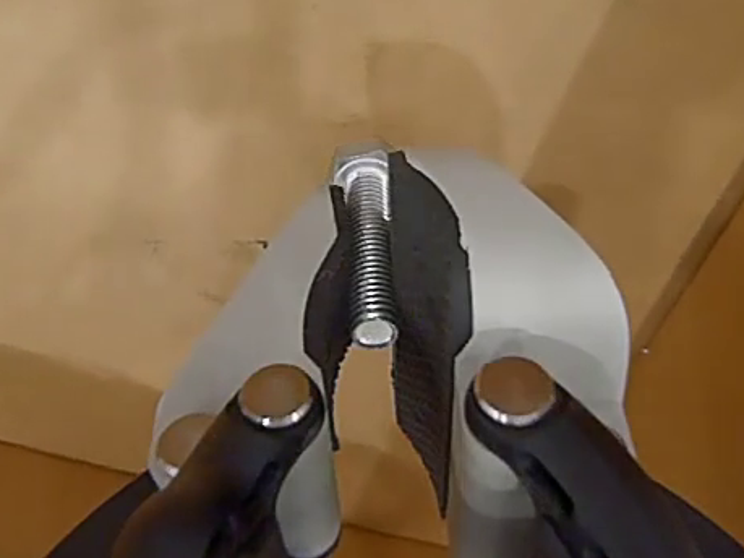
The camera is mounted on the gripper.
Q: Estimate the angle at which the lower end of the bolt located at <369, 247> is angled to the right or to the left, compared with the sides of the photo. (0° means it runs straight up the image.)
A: right by 3°
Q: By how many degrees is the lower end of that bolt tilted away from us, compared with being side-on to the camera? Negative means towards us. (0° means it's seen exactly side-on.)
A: -7
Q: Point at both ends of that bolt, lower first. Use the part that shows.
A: <375, 347> and <364, 149>
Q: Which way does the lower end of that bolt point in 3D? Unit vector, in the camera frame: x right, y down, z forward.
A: (0.06, 0.99, -0.09)
